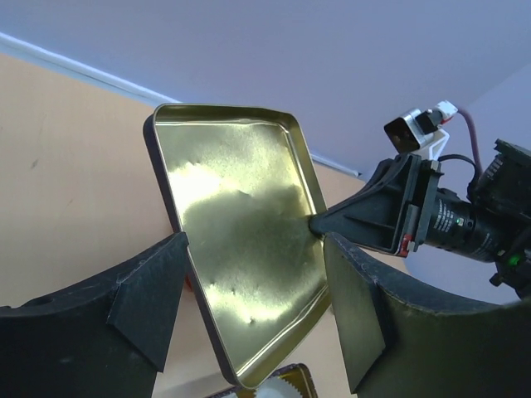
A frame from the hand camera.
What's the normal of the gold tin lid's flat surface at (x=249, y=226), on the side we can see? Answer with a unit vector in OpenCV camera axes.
[0.78, -0.28, -0.55]
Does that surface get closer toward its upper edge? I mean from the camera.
no
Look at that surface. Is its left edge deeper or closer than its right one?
closer
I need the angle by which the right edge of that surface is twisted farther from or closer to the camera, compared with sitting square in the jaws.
farther by 52 degrees
